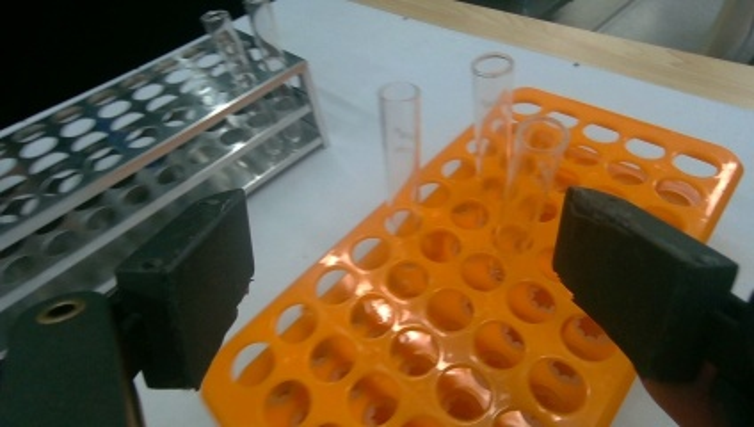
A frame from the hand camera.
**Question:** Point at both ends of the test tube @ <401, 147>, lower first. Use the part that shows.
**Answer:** <401, 208> and <400, 82>

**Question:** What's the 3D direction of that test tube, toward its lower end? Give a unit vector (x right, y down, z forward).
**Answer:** x=0.05, y=0.66, z=0.74

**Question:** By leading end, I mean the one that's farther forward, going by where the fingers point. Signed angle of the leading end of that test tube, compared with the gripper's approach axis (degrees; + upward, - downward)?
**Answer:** -60

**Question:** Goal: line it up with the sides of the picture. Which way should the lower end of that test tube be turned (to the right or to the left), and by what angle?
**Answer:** Turn it left by 1°.

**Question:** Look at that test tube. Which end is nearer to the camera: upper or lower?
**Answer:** Upper.

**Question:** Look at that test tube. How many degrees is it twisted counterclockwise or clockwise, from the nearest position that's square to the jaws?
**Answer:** CCW by 4°.

